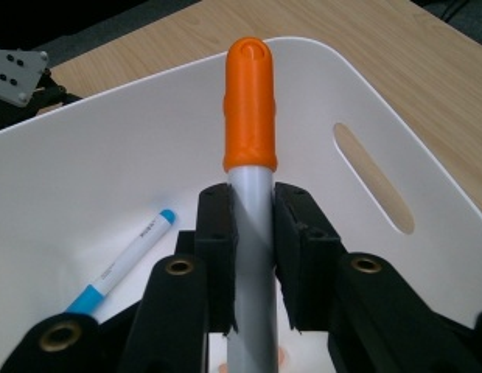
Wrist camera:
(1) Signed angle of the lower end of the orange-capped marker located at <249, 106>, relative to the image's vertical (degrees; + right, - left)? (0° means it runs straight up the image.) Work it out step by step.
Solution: Ends: lower <249, 170>; upper <249, 37>
Result: 0
